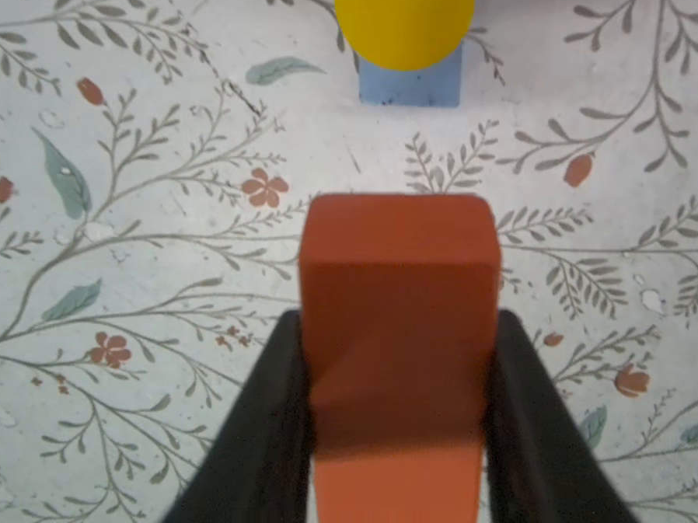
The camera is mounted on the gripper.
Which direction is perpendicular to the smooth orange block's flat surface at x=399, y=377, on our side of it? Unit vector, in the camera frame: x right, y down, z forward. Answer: x=-0.10, y=0.64, z=-0.77
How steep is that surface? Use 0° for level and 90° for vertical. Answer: 4°
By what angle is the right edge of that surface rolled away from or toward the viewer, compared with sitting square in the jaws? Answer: 2° toward
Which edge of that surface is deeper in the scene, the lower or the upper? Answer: Lower
